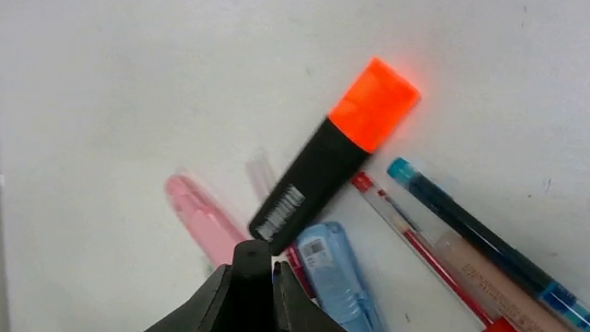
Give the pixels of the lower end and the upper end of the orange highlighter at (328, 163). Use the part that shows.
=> (262, 245) and (399, 73)
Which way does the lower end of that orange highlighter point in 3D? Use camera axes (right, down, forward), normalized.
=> x=-0.57, y=0.75, z=0.33
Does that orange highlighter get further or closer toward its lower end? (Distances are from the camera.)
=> further
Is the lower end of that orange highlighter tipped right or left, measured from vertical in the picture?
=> left
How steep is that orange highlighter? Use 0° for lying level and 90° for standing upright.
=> 6°
